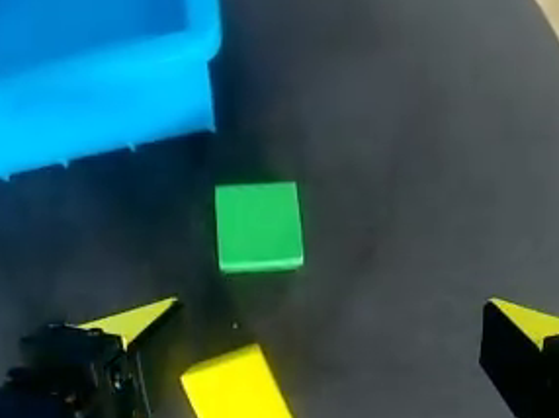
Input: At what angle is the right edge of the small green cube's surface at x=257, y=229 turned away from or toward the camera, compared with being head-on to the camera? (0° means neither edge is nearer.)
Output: 4 degrees toward.
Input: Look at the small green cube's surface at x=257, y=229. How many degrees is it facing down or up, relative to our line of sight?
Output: 12 degrees up.
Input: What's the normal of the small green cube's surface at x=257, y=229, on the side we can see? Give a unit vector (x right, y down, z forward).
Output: (-0.01, -0.26, -0.97)
